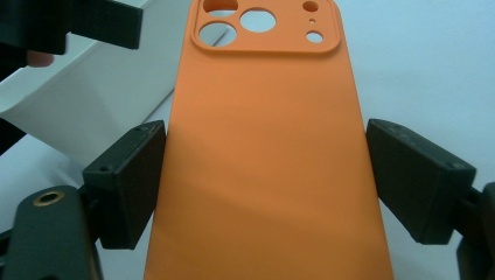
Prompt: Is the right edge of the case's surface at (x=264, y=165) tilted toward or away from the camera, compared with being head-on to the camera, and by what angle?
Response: Away by 4 degrees

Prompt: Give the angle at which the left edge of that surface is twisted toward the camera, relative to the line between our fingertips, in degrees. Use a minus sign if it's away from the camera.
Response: 0

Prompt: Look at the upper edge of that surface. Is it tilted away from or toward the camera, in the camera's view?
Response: Away

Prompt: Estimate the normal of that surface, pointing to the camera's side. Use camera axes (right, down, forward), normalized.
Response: (0.01, -0.41, -0.91)

